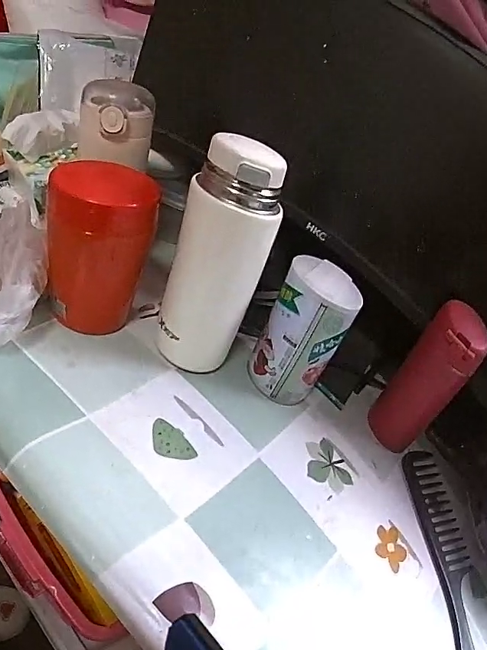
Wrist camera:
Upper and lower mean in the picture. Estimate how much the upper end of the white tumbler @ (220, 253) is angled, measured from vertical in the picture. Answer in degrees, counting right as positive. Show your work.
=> Ends: upper (250, 138); lower (182, 369)
Result: 16
